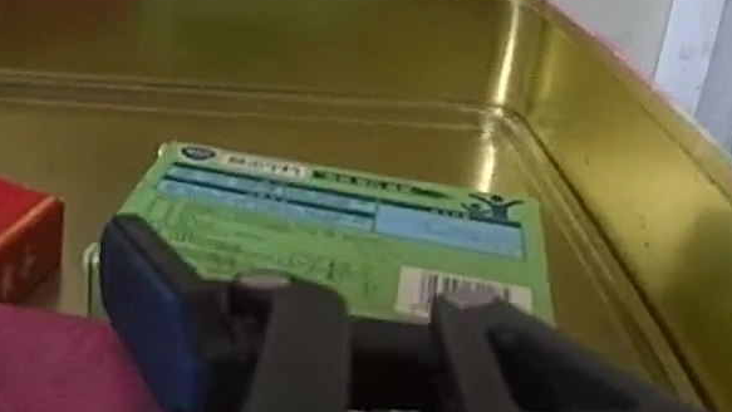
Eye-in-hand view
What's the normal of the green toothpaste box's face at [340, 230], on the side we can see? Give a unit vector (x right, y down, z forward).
x=0.16, y=-0.84, z=-0.52

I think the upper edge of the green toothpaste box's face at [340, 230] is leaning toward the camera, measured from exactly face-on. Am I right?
no

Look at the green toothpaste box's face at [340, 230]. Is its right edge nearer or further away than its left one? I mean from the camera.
further away

